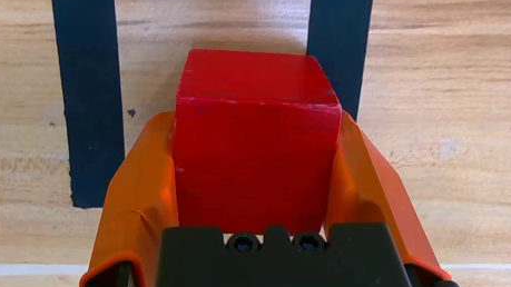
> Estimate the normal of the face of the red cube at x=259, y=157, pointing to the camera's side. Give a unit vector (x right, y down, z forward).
(0.07, 0.51, -0.86)
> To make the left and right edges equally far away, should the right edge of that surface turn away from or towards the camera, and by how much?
turn it 5° towards the camera
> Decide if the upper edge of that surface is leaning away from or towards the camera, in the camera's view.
towards the camera
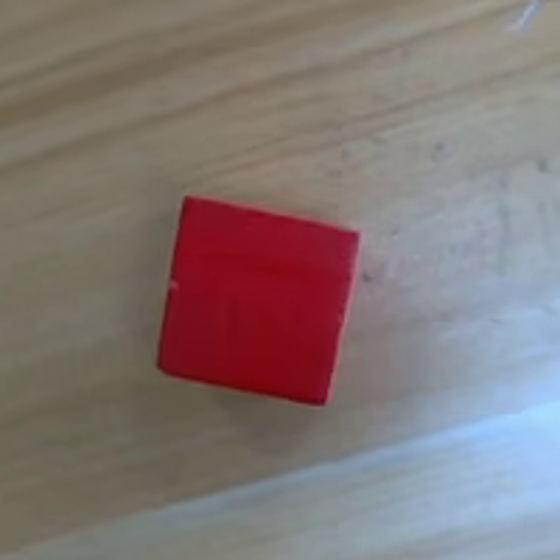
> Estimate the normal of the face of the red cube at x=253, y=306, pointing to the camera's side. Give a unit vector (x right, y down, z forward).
(-0.07, 0.03, -1.00)
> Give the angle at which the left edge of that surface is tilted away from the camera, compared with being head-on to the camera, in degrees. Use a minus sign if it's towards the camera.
5
